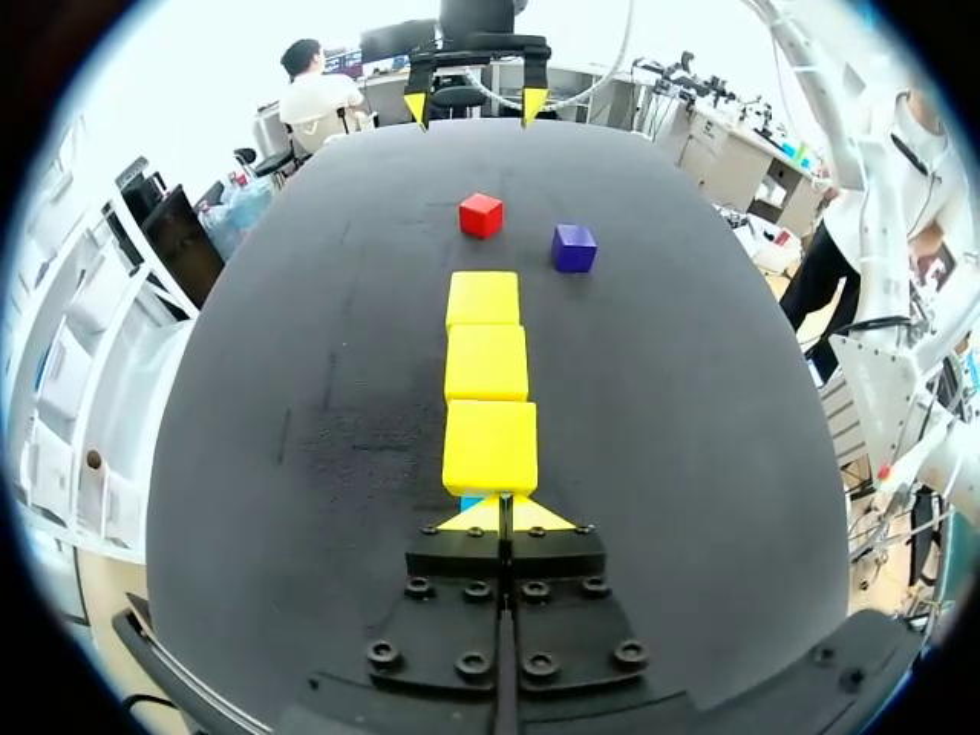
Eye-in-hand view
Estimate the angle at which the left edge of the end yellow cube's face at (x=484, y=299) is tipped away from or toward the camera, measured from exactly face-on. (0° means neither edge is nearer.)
1° away from the camera
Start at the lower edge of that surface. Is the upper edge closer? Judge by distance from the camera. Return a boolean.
false
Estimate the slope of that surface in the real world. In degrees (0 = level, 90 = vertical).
1°
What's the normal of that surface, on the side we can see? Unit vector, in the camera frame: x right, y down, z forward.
x=-0.01, y=-0.48, z=-0.88
